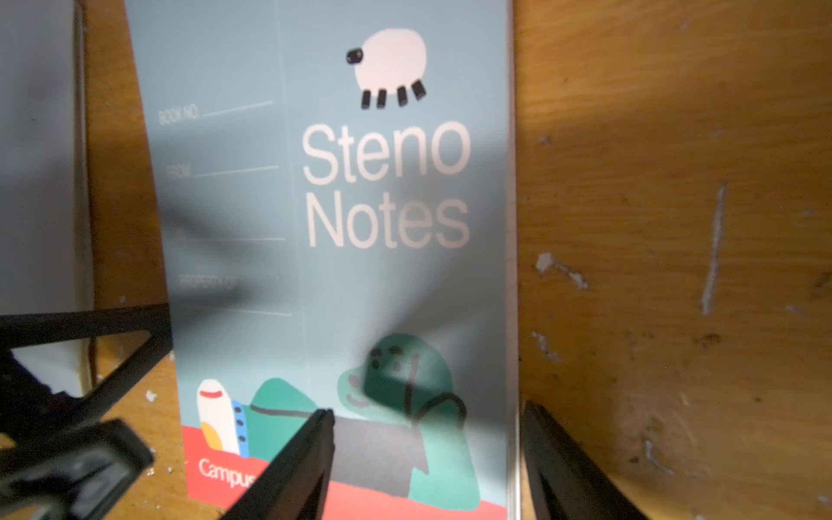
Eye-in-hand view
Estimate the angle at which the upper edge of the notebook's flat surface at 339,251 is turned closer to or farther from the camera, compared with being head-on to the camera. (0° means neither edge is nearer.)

7° closer

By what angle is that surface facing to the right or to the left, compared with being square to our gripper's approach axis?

18° left

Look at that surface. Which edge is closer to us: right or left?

right

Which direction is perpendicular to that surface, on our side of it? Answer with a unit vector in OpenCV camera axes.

(-0.31, 0.13, -0.94)

